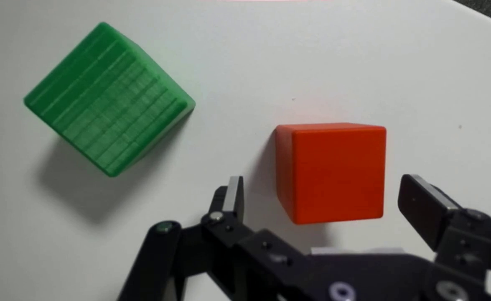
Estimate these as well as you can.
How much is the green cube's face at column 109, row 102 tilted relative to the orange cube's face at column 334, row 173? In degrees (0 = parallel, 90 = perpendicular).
1 degree
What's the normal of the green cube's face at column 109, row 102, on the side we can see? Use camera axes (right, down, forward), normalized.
(0.08, 0.14, -0.99)
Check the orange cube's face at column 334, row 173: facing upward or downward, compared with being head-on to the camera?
downward
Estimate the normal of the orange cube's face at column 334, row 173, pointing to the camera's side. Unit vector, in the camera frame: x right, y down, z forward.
(0.06, 0.13, -0.99)
